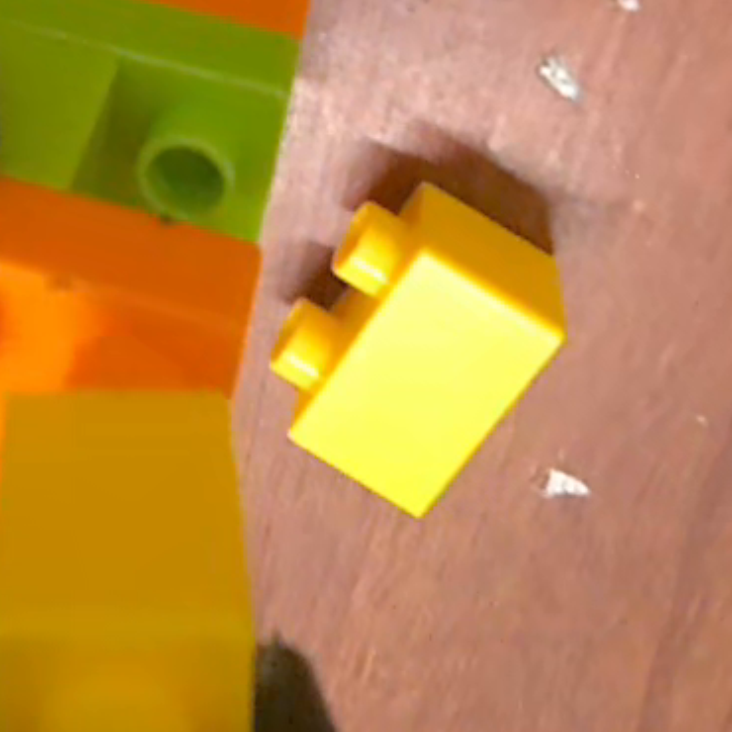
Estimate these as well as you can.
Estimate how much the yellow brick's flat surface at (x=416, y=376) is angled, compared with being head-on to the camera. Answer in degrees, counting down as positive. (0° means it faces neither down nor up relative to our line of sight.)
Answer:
38
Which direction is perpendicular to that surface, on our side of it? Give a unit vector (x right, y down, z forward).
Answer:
(-0.06, 0.61, -0.79)
